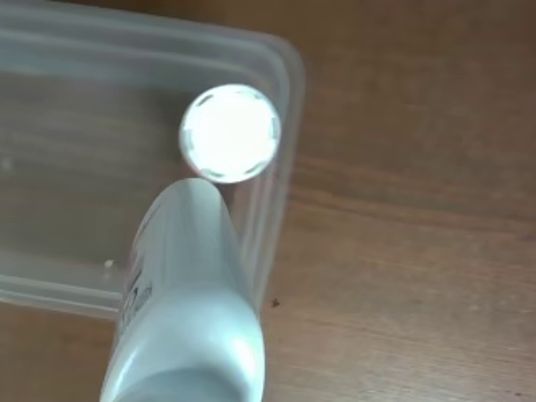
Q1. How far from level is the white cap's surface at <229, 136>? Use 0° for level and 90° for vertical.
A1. 3 degrees

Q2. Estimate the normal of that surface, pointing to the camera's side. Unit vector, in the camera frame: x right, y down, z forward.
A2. (0.18, -0.02, -0.98)

